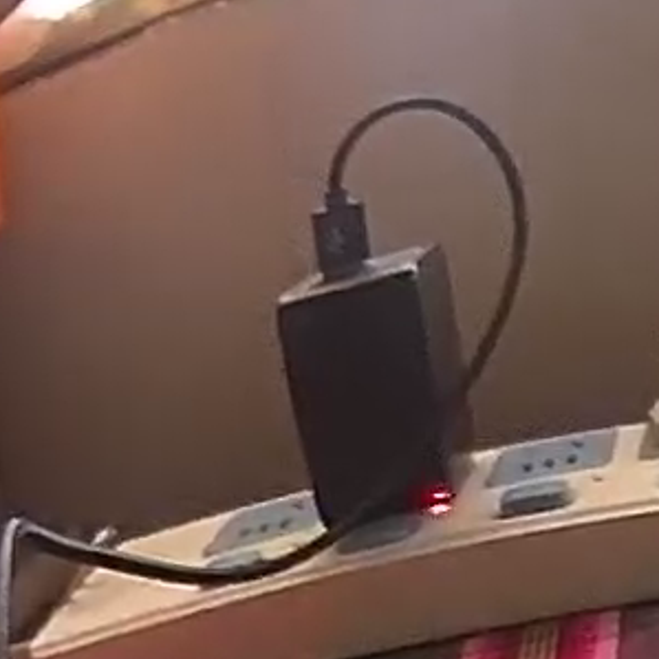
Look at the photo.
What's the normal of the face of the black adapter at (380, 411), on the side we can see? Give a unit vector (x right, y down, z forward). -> [-0.18, 0.19, -0.97]
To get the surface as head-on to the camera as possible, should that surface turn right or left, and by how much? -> Turn it 8 deg right
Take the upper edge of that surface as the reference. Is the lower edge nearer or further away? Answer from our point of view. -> Further away
